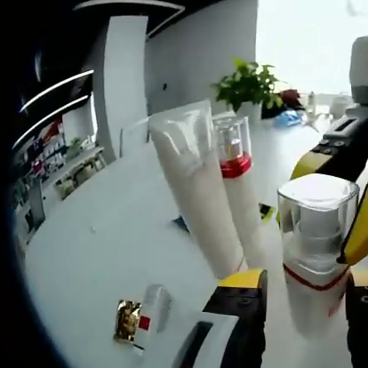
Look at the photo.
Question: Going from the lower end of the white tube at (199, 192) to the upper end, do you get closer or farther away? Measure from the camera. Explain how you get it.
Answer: Ends: upper (180, 106); lower (232, 274)
Axis, lower to upper (right, down, forward): [-0.30, -0.90, -0.32]
Result: Closer

